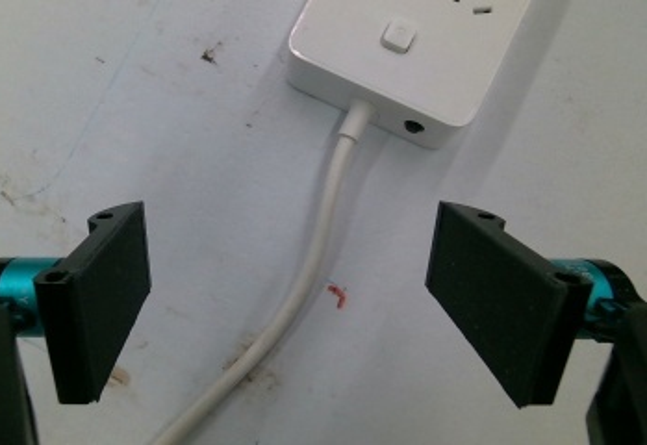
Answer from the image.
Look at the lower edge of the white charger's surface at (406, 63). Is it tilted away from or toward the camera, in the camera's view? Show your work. Normal (right, down, forward): x=0.10, y=-0.13, z=-0.99
Result: Toward the camera
